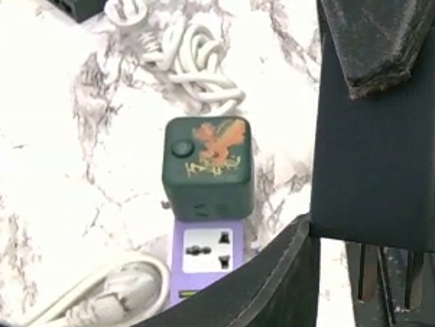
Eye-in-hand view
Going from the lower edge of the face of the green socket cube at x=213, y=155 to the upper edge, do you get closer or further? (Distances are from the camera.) further
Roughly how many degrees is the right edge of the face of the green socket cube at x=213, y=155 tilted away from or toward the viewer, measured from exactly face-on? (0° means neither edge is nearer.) toward by 6 deg
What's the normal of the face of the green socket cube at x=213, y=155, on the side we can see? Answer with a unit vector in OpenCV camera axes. (-0.08, -0.49, -0.87)
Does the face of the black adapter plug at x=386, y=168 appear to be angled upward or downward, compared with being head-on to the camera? up
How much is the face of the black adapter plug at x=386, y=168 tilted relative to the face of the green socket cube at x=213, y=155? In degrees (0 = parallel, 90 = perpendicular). 39 deg
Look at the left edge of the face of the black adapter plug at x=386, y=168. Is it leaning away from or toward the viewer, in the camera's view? away
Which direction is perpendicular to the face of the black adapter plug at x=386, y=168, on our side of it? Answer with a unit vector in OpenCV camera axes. (-0.63, -0.14, -0.76)
